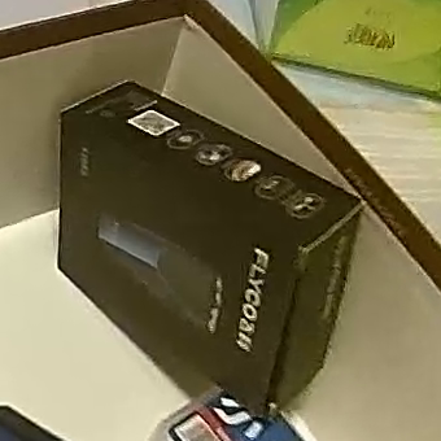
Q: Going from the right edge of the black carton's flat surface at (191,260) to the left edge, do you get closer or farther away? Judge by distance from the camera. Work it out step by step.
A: Normal (right, down, forward): (-0.64, 0.34, -0.68)
Result: Farther away
